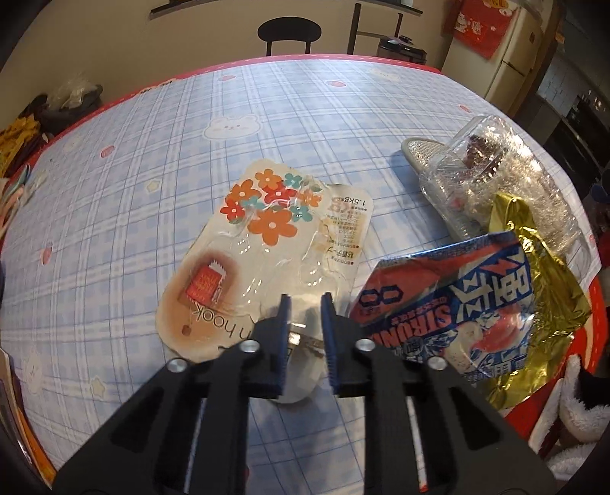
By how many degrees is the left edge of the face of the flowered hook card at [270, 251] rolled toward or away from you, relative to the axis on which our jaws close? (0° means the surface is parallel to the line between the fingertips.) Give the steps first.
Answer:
Normal (right, down, forward): (0.07, -0.49, -0.87)
Line between the fingertips: (1.00, 0.01, 0.01)
Result: toward me by 4°
